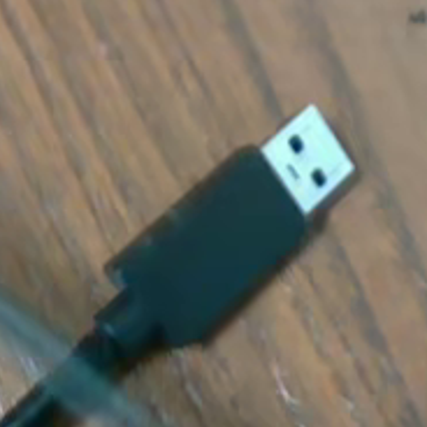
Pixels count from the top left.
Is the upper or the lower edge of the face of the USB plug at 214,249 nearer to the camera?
the lower edge
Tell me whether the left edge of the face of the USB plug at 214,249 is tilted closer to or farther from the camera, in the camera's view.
closer to the camera
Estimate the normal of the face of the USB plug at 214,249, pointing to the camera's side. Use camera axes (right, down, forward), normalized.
(0.19, -0.26, -0.95)
